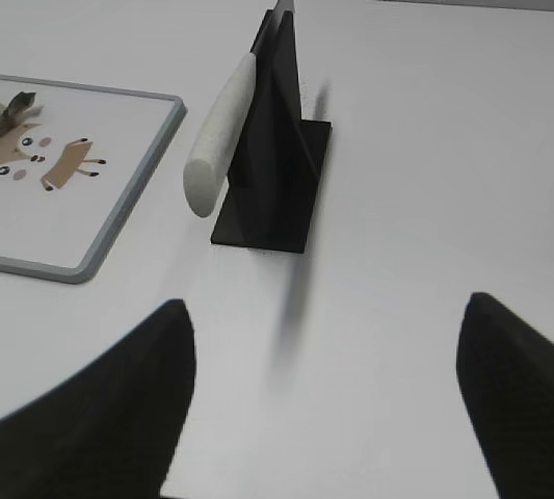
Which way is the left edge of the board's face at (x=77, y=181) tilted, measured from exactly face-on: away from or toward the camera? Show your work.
Normal (right, down, forward): x=-0.11, y=-0.57, z=-0.81
Result: away from the camera
